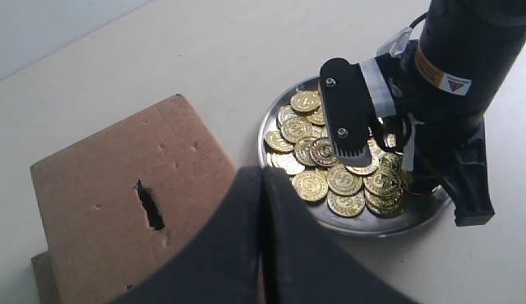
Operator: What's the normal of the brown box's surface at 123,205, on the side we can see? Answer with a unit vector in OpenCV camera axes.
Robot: x=-0.11, y=-0.58, z=-0.80
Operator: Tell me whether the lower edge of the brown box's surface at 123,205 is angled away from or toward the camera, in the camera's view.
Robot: toward
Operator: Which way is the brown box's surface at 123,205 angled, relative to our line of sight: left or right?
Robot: left
